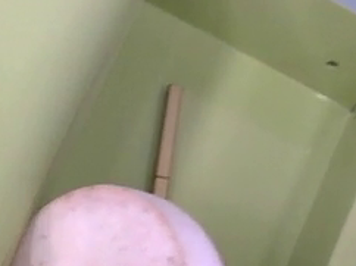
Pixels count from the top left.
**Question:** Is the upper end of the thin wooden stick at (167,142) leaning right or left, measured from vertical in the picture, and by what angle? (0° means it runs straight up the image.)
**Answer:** 8 degrees right

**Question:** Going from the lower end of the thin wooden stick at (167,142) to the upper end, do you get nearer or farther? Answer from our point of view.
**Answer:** farther

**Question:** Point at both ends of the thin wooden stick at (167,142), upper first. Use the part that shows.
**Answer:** (175,84) and (159,197)

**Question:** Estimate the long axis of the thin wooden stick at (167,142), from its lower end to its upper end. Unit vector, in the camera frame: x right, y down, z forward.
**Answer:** (0.13, -0.89, 0.44)

